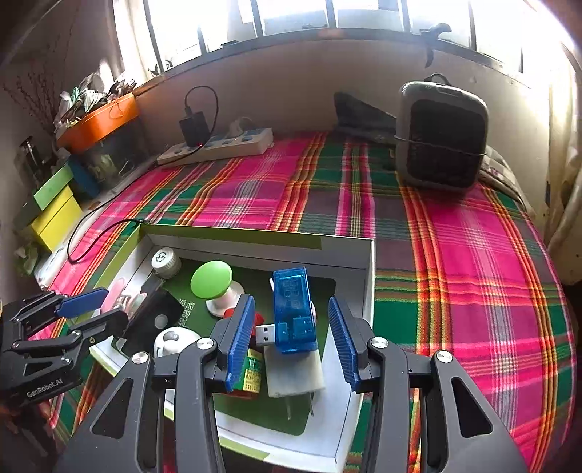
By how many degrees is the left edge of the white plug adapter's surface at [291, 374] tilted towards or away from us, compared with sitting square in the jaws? 7° away
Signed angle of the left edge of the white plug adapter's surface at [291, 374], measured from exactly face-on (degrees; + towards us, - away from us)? -6
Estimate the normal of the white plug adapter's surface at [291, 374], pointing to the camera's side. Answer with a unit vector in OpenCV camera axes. x=-0.11, y=-0.66, z=-0.75
